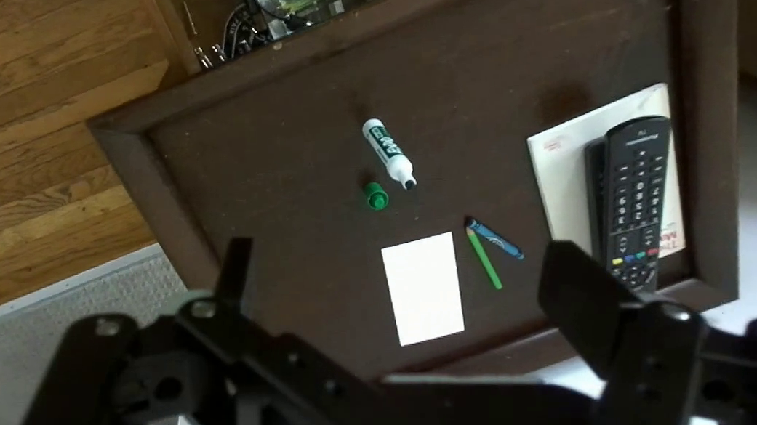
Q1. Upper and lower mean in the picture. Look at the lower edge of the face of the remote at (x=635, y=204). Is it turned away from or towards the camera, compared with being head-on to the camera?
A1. away from the camera

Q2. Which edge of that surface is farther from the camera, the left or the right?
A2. the right edge

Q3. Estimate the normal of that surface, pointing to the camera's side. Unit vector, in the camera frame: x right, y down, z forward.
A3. [0.19, 0.54, -0.82]

